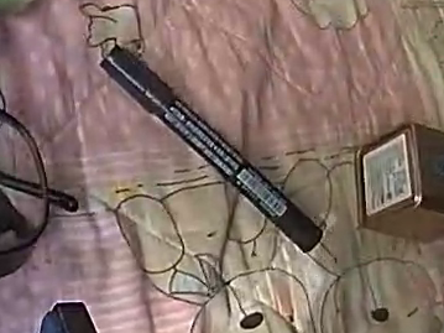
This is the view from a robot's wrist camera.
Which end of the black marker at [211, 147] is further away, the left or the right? The right end
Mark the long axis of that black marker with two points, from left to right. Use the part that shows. [102, 50] and [316, 246]
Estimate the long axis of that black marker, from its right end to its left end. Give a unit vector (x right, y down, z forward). (-0.73, -0.66, -0.17)
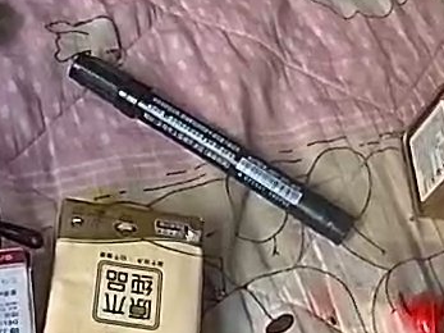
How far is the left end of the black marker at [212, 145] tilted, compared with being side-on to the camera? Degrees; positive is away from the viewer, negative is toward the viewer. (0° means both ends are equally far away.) 7
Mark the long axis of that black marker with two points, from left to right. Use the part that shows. [71, 61] and [350, 234]
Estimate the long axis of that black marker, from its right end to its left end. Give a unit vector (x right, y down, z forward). (-0.85, -0.53, 0.10)
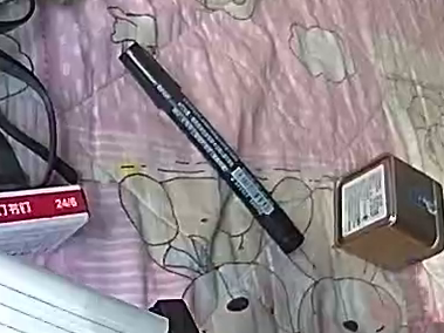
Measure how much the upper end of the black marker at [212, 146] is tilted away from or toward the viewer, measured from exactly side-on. 5 deg toward the viewer
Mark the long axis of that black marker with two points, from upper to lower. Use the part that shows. [123, 46] and [298, 249]
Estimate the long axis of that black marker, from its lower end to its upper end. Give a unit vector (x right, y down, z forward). (-0.65, -0.75, -0.11)
